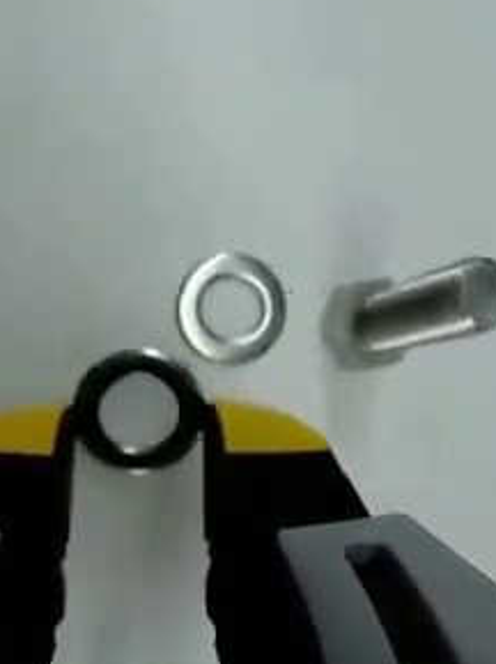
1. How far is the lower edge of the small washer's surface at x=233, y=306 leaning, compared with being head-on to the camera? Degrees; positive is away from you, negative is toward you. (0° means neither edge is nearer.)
-8
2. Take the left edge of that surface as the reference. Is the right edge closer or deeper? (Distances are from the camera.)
Deeper.
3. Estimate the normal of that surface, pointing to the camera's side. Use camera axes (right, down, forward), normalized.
[0.28, -0.08, -0.96]
